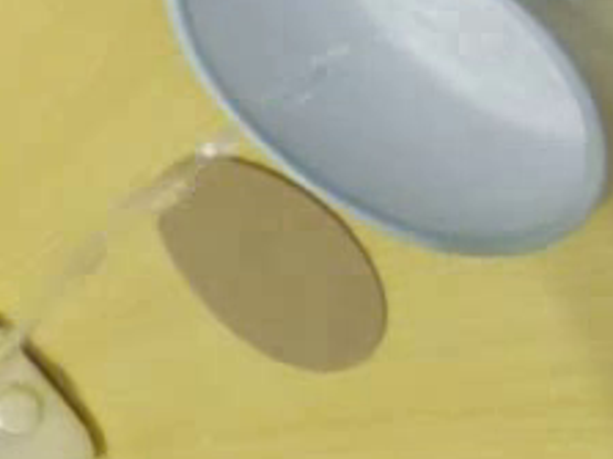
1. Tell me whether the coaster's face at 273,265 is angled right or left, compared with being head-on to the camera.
Left.
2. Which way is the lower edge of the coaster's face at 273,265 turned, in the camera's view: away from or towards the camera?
Away.
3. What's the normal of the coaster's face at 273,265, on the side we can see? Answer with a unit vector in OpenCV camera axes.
(-0.58, 0.45, -0.67)
